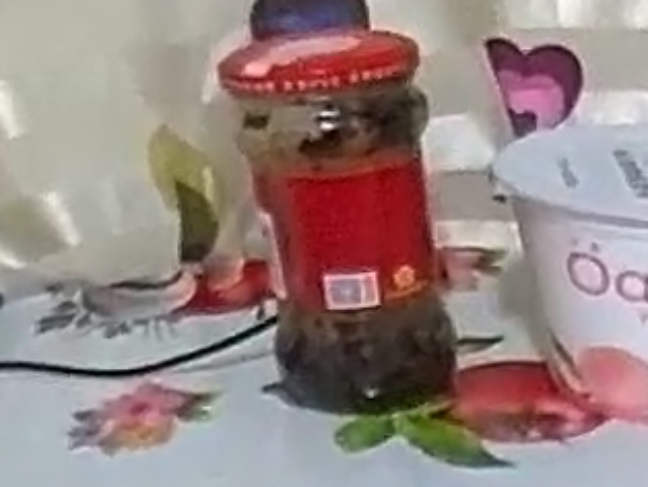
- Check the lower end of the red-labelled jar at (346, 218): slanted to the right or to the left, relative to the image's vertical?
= To the right
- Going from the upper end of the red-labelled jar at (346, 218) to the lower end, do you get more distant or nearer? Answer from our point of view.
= More distant
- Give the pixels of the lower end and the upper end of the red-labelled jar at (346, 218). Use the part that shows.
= (377, 409) and (312, 30)
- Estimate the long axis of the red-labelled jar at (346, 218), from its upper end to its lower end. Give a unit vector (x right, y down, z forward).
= (0.14, 0.93, 0.35)
